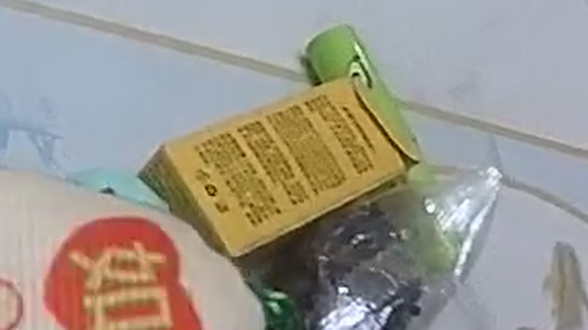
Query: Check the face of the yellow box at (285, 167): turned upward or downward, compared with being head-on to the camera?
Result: Upward.
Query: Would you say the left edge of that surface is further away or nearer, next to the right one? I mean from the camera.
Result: Nearer.
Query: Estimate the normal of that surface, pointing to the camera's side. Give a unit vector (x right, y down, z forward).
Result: (0.54, -0.48, -0.69)
